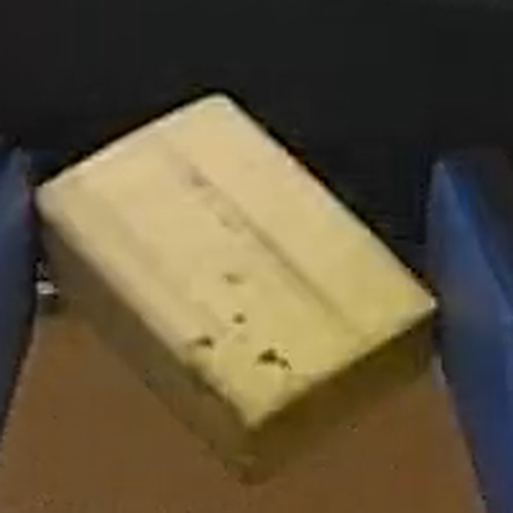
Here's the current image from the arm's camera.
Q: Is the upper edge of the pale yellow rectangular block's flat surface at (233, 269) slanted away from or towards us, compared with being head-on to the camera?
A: away
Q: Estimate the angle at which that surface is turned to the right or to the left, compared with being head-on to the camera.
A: 0°
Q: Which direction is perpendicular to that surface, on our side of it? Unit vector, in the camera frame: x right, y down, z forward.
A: x=0.02, y=-0.61, z=-0.79
